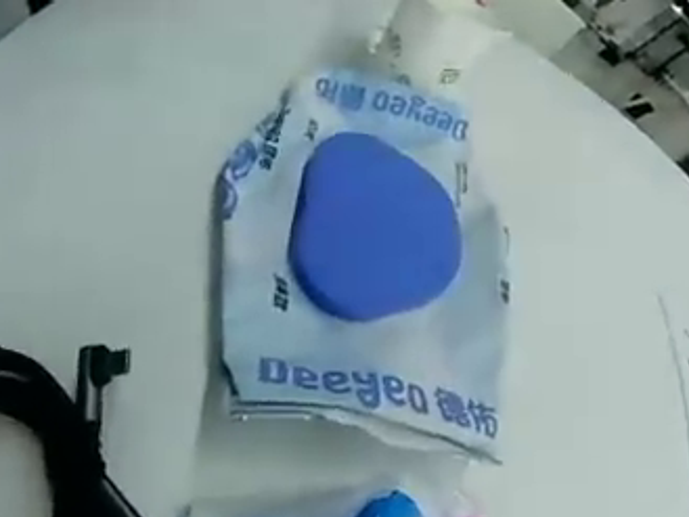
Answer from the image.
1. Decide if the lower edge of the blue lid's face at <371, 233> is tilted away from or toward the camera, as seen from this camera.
toward the camera
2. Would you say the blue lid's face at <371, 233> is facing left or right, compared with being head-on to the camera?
right
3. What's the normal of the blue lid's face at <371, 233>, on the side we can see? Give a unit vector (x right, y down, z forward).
x=0.30, y=-0.58, z=-0.76
